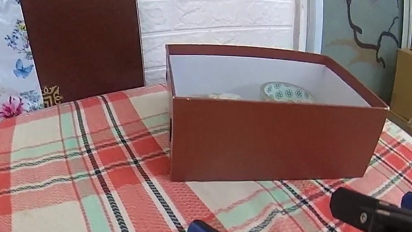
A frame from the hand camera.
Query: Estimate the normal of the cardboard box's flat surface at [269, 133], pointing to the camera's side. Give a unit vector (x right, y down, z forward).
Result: x=0.13, y=0.53, z=-0.84
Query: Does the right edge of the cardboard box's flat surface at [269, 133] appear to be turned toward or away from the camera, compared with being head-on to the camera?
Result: away from the camera
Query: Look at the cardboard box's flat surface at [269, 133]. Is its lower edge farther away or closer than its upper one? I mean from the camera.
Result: farther away
